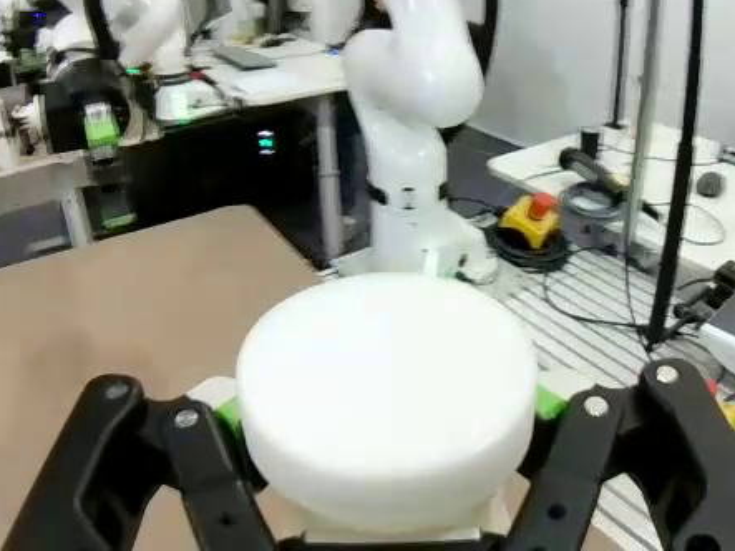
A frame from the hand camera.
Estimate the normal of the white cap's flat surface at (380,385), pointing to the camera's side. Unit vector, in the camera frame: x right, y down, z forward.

(-0.10, -0.81, -0.58)

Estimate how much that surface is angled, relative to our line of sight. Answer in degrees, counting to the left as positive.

7

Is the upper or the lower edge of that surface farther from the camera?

Upper.

